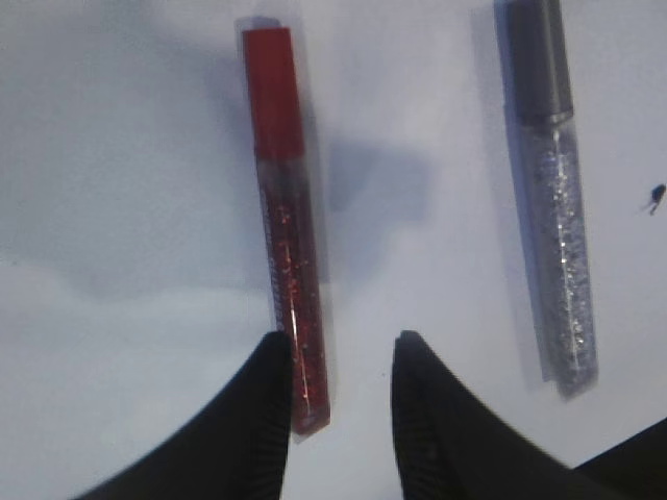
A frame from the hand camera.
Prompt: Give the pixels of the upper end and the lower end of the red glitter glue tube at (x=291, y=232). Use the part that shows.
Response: (x=265, y=28) and (x=317, y=433)

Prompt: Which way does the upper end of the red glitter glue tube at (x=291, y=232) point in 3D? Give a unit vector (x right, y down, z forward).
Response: [-0.09, -0.92, -0.38]

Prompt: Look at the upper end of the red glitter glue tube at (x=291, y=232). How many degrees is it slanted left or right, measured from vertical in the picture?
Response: 7° left

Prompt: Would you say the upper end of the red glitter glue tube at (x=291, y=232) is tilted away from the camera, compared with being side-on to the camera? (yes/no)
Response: no

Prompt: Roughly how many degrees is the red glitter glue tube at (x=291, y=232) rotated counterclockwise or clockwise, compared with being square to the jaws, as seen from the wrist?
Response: 6° counterclockwise

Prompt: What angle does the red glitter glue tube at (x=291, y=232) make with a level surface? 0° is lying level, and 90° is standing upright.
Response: 1°

